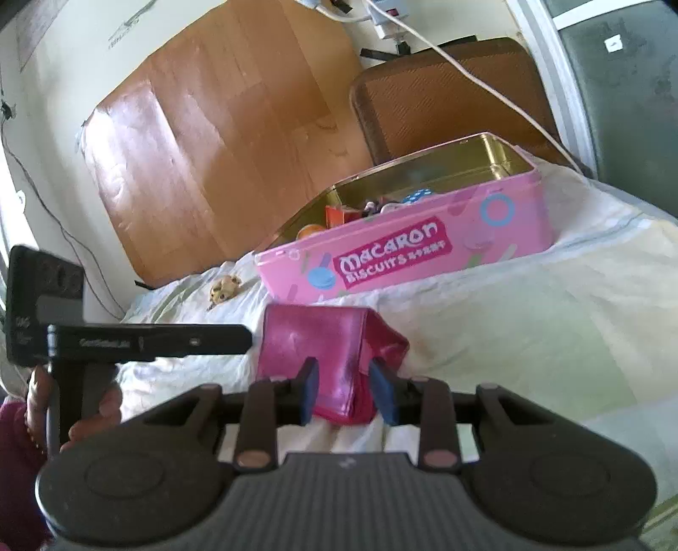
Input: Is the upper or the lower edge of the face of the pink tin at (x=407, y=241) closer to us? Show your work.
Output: Normal (right, down, forward): (-0.29, 0.49, -0.82)
Result: the upper edge
